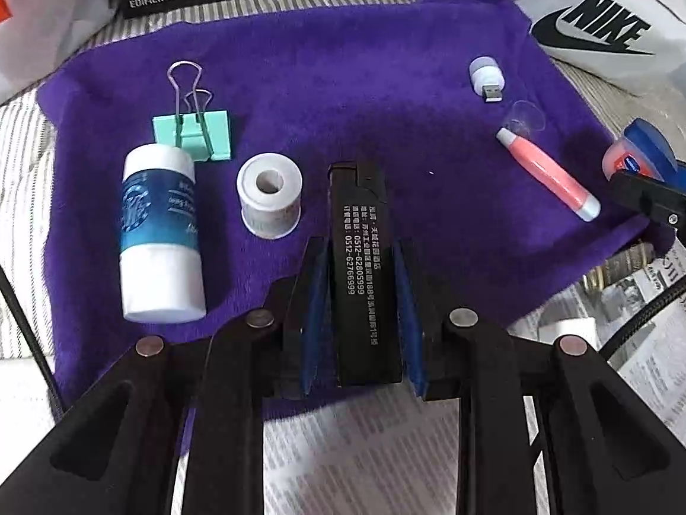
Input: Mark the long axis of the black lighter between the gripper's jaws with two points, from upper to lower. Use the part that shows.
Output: (352, 162) and (372, 385)
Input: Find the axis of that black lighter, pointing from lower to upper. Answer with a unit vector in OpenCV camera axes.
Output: [-0.07, -0.96, 0.28]
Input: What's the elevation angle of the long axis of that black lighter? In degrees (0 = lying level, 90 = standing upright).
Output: 2°.
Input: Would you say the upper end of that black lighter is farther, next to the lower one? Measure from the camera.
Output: Yes.
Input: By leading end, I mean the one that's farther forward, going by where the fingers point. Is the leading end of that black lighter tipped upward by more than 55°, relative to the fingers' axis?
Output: No.
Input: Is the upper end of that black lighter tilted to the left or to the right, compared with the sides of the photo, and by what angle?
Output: 5° to the left.
